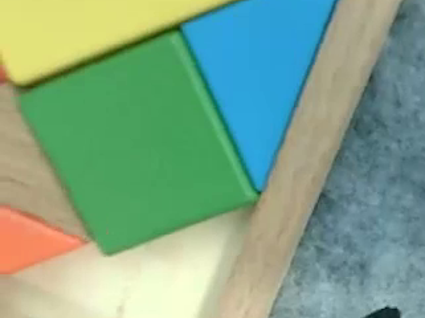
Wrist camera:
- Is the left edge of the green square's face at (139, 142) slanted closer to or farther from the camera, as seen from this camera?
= farther
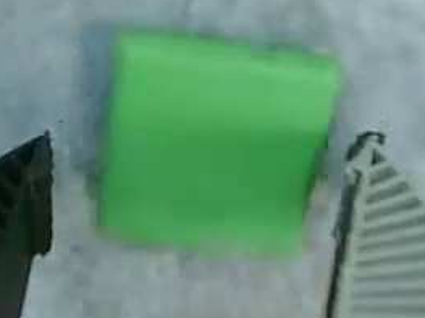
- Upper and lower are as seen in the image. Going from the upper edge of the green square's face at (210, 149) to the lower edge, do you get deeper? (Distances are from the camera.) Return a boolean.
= true
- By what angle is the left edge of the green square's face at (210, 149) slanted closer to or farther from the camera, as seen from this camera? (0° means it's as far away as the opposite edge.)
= closer by 2°
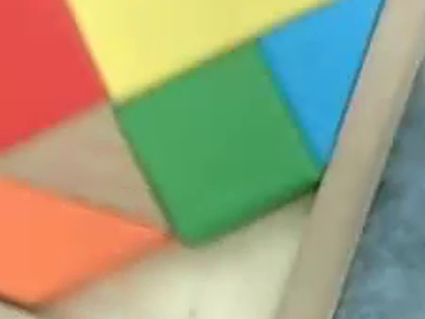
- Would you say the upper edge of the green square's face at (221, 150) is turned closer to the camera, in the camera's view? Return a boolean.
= false
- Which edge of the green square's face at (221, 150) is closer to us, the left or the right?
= right
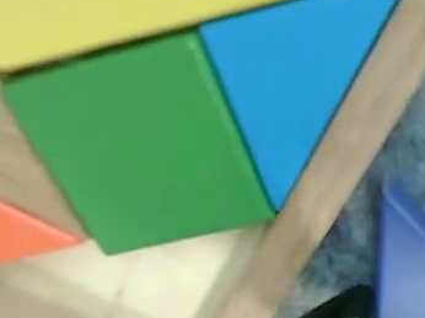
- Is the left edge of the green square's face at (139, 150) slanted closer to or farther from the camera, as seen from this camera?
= farther
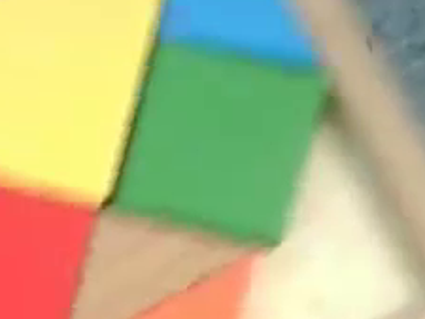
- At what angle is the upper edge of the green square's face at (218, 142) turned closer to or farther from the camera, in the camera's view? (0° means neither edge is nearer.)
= farther by 10°
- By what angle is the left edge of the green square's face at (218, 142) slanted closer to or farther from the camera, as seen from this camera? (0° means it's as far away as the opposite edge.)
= closer by 6°
